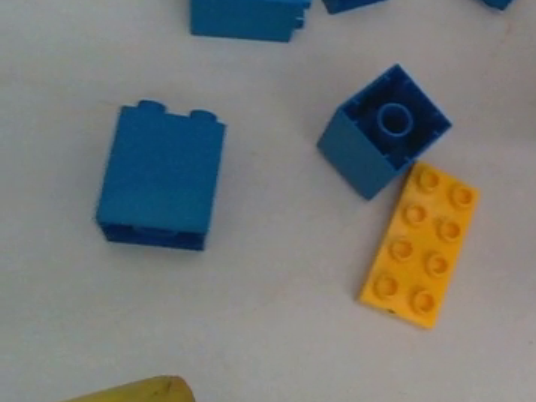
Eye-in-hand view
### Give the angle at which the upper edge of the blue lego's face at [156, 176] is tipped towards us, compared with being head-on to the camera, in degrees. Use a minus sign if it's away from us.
-17

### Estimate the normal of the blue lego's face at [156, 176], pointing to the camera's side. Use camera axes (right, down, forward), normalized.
x=0.13, y=-0.25, z=-0.96

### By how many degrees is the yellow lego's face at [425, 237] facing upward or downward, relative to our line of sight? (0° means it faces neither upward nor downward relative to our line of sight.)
12 degrees up.

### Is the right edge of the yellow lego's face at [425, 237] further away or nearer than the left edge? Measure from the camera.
Further away.

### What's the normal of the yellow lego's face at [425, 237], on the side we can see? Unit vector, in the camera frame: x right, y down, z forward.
x=0.10, y=-0.26, z=-0.96

